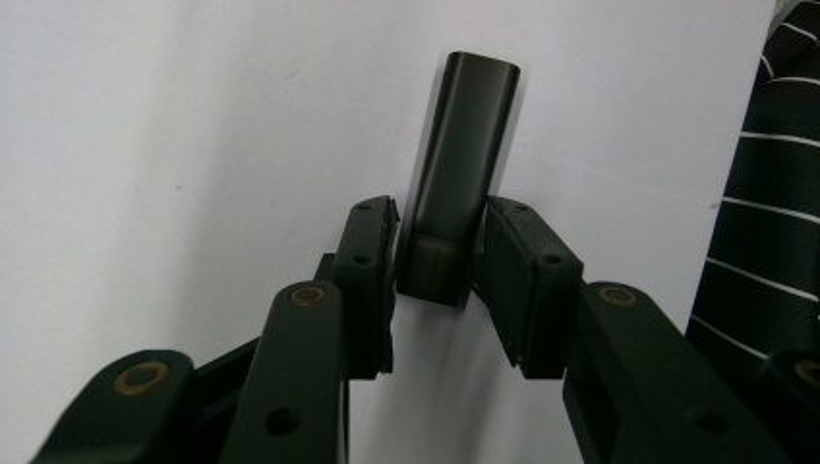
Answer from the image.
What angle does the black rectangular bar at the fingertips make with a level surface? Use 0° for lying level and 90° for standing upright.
4 degrees
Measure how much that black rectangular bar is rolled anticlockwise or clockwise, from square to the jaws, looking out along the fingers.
clockwise by 13 degrees
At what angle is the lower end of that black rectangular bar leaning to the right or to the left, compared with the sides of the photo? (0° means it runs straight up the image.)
to the left by 13 degrees
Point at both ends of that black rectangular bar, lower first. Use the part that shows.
428,299 and 484,56
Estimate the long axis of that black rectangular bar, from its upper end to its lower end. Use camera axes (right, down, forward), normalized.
x=-0.22, y=0.97, z=0.09
